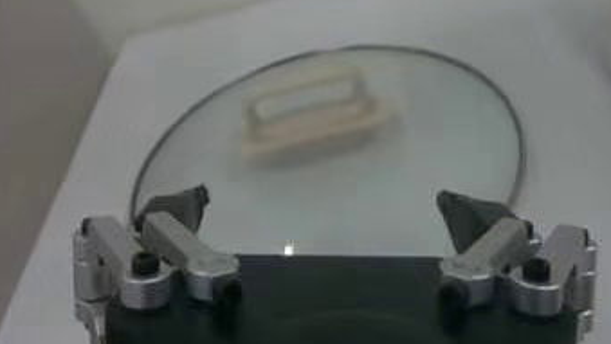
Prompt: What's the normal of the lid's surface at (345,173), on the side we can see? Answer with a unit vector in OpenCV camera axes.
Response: x=-0.24, y=-0.71, z=-0.66

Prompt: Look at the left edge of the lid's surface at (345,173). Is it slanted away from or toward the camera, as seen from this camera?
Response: Away.

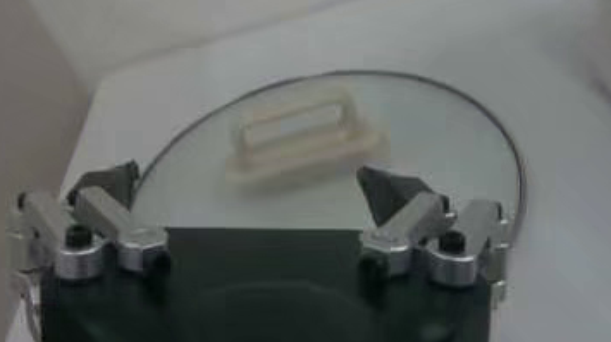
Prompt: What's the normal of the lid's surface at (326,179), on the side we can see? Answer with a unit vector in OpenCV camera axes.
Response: x=-0.22, y=-0.74, z=-0.64

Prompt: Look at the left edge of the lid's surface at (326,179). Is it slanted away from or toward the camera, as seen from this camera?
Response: Away.

